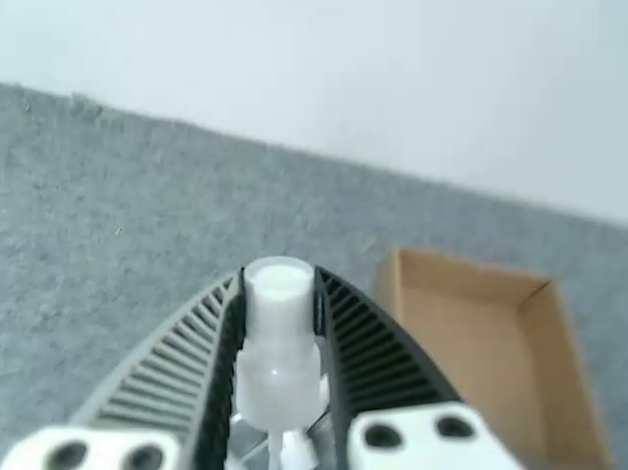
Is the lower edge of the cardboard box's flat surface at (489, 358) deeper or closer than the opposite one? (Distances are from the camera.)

closer

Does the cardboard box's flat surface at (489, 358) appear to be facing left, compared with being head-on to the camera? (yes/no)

no

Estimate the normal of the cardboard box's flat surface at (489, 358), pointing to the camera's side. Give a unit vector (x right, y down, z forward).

x=0.24, y=-0.61, z=-0.76

